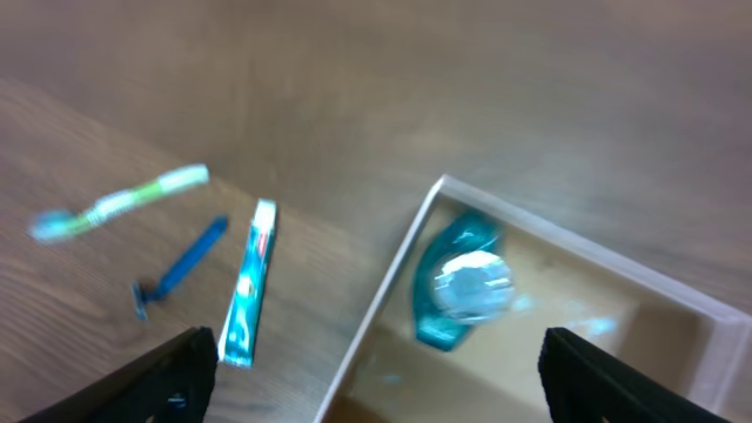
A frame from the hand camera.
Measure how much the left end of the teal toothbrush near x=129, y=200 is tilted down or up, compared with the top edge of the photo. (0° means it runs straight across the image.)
23° down
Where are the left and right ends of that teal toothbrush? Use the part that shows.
x=34, y=239 and x=206, y=167
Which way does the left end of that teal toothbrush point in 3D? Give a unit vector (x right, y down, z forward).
[-0.93, 0.36, 0.07]
